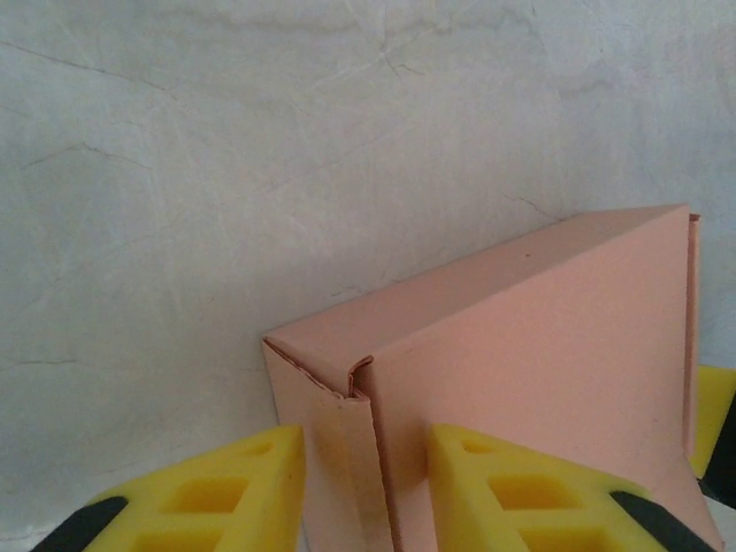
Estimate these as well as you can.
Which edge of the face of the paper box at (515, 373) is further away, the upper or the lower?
Lower
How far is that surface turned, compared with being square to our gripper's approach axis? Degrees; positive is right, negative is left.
36
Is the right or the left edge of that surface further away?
Right
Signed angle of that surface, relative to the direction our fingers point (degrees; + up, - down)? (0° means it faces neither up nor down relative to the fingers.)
18
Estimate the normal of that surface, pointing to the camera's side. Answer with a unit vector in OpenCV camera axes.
(0.58, 0.11, -0.81)
